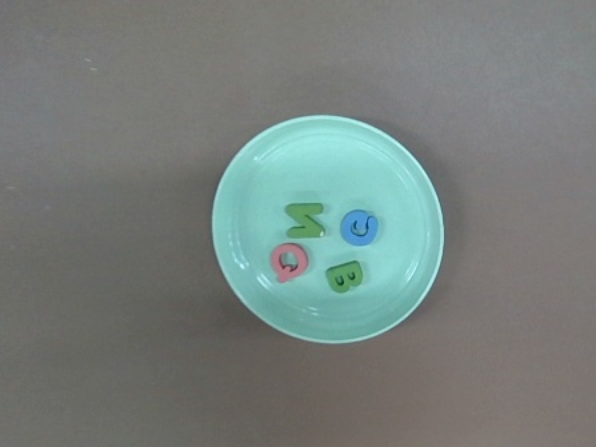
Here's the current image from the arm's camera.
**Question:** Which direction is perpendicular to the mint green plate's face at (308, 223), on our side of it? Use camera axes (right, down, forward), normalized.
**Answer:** [-0.18, 0.15, -0.97]

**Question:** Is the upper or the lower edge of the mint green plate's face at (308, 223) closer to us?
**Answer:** The upper edge.

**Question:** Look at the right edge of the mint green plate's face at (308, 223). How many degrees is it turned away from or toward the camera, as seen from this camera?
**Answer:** 10 degrees toward the camera.

